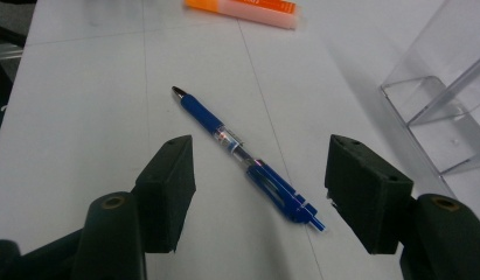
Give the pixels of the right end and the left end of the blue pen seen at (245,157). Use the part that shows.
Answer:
(320,233) and (173,86)
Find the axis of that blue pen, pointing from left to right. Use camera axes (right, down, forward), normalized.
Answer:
[0.67, 0.65, -0.34]
